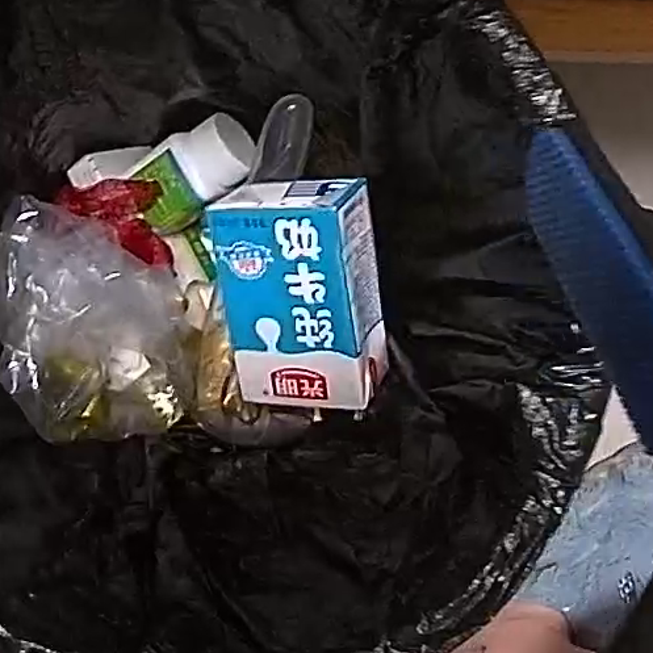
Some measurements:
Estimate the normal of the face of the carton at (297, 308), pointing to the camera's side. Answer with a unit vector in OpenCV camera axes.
x=-0.26, y=0.46, z=-0.85
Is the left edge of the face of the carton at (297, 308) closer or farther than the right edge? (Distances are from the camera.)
Farther.
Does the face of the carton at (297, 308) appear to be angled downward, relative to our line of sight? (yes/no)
Yes.
